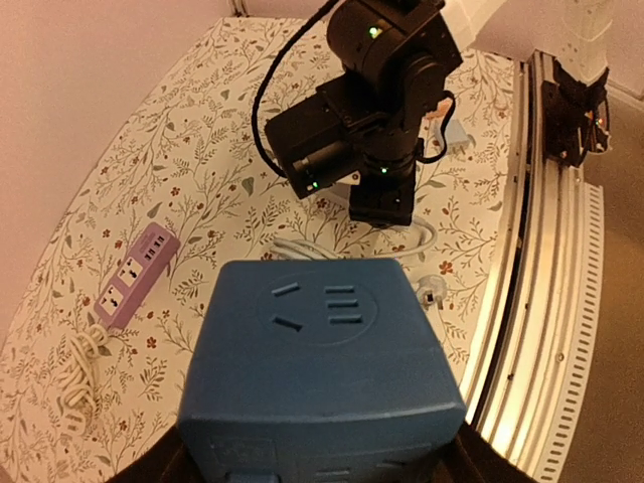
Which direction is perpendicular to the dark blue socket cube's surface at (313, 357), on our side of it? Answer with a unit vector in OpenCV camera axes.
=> [0.02, -0.88, -0.48]
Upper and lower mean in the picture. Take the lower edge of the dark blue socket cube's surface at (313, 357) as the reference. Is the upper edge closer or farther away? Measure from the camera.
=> farther away
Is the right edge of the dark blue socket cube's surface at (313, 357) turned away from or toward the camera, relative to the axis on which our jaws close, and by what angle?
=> 1 deg away
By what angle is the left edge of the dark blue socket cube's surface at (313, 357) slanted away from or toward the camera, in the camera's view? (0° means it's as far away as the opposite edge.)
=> 0 deg
